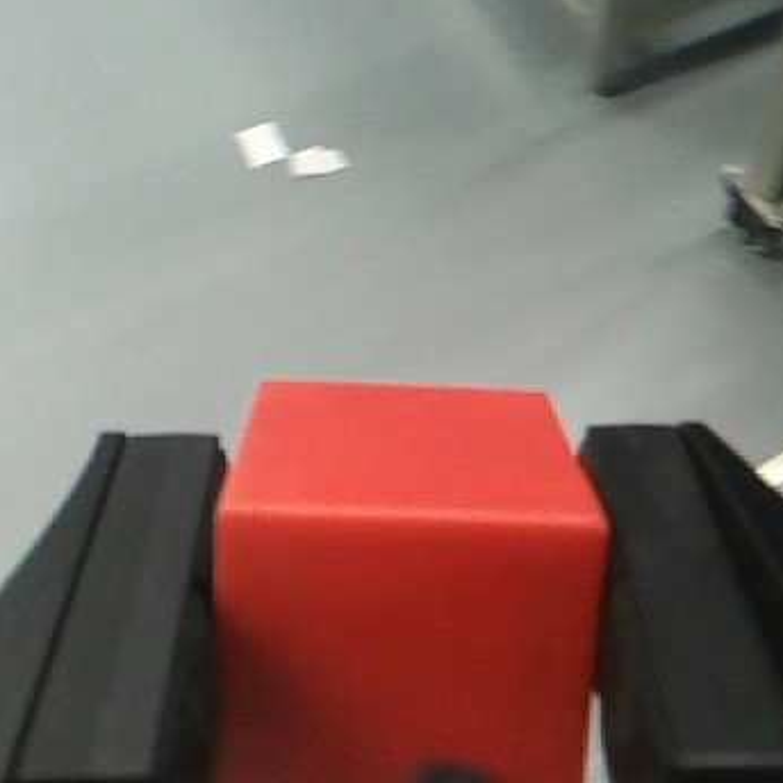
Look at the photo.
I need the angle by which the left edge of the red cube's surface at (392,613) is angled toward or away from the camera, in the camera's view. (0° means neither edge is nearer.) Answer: toward by 4 deg
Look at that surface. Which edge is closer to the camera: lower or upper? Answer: upper
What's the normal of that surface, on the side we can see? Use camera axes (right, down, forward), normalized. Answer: [0.05, 0.48, -0.87]
